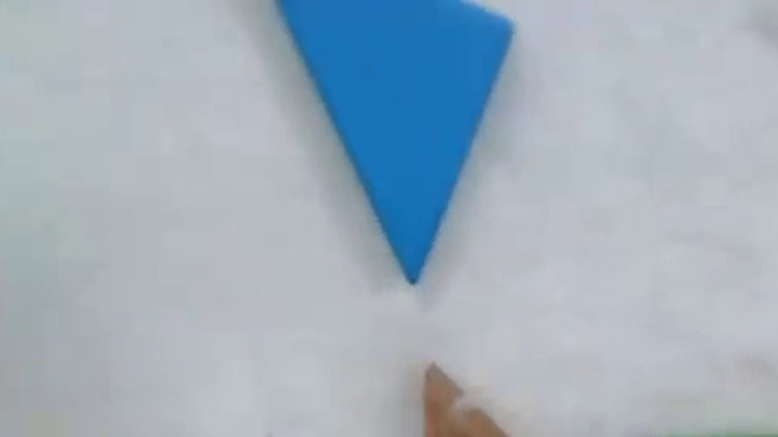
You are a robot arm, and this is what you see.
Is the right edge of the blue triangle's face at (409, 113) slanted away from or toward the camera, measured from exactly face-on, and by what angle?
7 degrees toward the camera.

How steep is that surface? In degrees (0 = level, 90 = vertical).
2 degrees.

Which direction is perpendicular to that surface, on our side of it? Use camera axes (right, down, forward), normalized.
x=-0.15, y=0.16, z=-0.98

